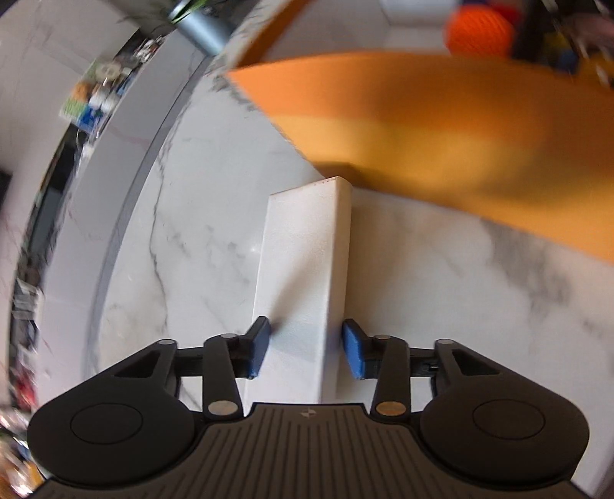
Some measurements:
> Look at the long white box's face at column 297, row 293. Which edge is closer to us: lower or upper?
lower
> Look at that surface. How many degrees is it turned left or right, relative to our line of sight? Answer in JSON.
{"direction": "left", "degrees": 34}
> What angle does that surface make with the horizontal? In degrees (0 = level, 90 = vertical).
4 deg
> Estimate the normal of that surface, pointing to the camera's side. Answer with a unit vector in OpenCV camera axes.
(-0.53, -0.28, -0.80)
